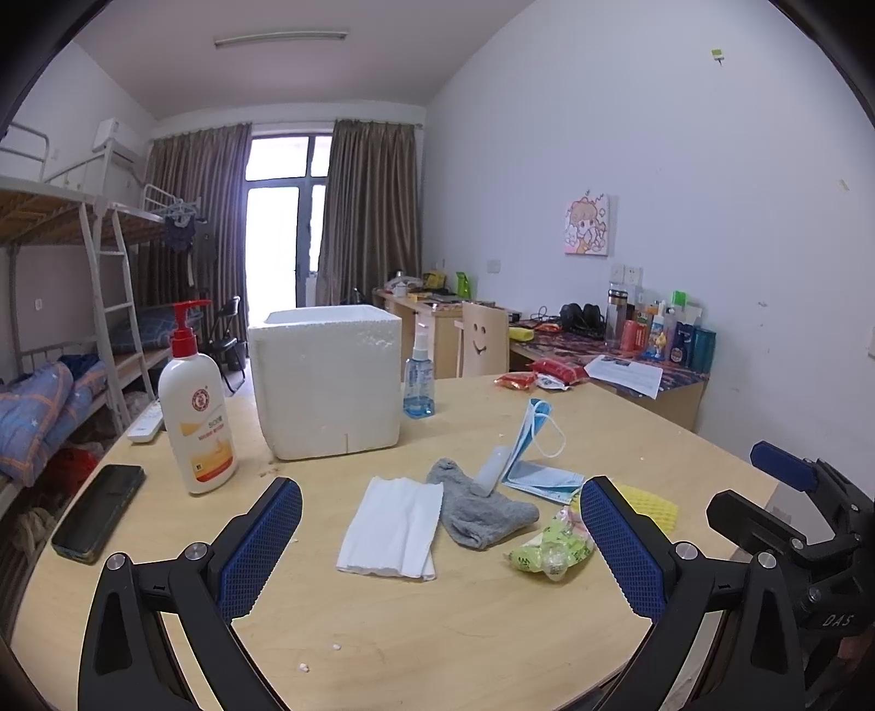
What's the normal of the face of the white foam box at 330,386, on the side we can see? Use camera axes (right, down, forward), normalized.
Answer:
x=0.41, y=0.24, z=-0.88
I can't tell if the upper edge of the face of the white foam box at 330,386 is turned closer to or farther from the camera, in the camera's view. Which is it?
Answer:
Closer.
